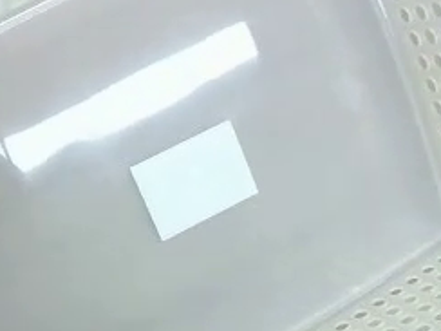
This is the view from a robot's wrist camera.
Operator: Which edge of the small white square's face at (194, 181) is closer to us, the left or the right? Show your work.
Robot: Normal (right, down, forward): [0.39, 0.07, -0.92]
Result: the left edge
